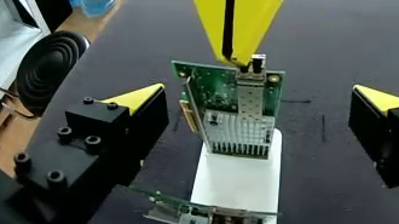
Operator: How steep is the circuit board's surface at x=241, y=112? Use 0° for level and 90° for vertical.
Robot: 88 deg
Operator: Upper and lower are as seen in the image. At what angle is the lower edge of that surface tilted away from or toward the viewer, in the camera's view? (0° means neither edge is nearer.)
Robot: away from the viewer by 59 deg
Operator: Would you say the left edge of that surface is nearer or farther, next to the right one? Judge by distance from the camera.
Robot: farther
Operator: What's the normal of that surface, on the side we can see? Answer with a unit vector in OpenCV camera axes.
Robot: (-0.24, 0.85, -0.47)
